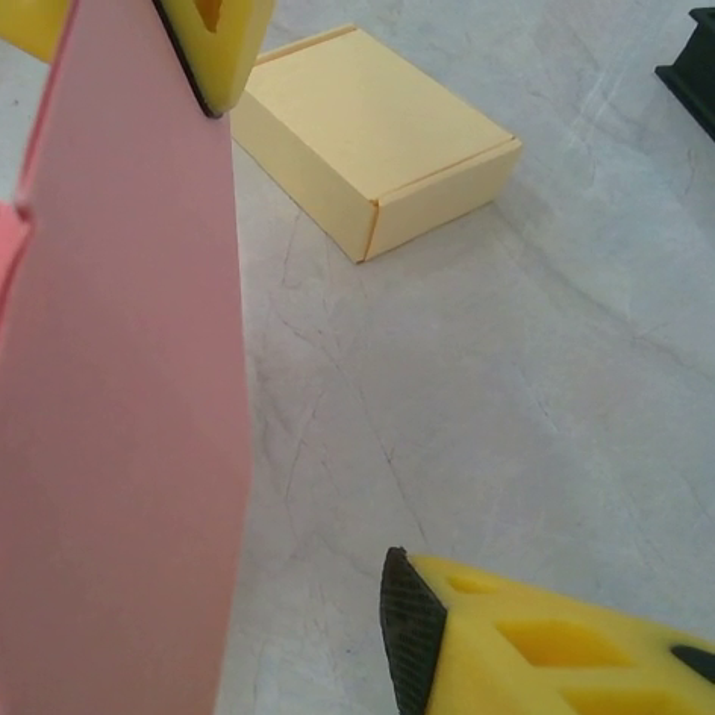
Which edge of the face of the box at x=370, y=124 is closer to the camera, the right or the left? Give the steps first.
Normal (right, down, forward): [0.15, -0.56, -0.81]
Result: left
